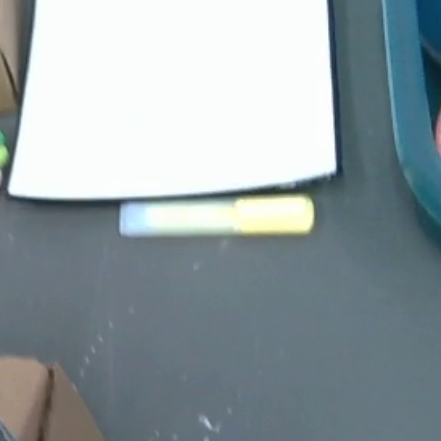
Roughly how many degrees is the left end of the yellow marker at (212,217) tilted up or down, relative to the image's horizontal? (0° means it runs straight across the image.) down by 2°
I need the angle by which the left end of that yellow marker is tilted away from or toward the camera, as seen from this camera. away from the camera by 4°
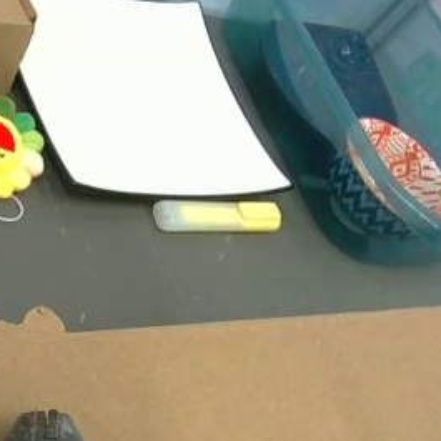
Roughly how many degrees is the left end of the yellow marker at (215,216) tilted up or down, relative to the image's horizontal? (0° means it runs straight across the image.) up by 1°
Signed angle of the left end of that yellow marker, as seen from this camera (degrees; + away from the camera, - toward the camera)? -40
